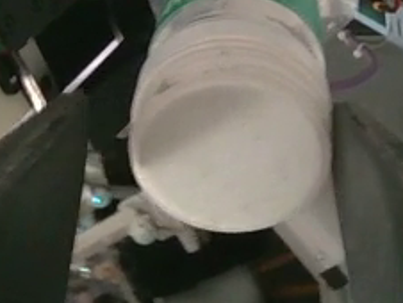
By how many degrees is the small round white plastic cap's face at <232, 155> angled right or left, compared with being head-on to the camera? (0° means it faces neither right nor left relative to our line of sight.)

4° left.

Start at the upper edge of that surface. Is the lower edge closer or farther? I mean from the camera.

Farther.

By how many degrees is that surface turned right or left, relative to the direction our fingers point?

5° left.

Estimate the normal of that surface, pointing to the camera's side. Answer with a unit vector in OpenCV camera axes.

(-0.09, 0.55, -0.83)

